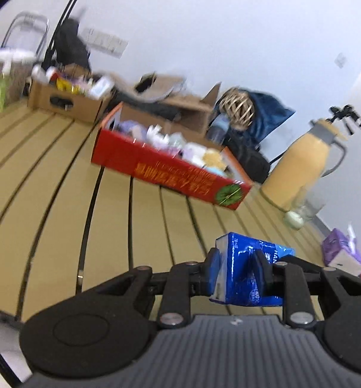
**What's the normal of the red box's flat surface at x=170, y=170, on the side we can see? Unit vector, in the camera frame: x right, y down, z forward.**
[0.07, 0.58, -0.81]

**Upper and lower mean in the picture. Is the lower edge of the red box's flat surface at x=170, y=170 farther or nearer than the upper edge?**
Farther

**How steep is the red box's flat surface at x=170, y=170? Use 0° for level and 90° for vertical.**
88 degrees

